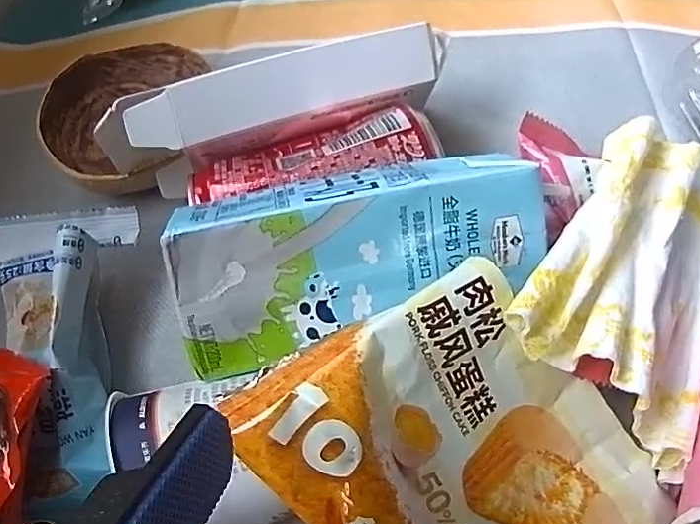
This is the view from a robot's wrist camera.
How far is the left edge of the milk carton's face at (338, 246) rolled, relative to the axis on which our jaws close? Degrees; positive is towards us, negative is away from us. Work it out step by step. Normal (right, down, forward): x=0.17, y=0.33, z=-0.93
Line between the fingertips: x=0.98, y=0.01, z=-0.19
Result: 20
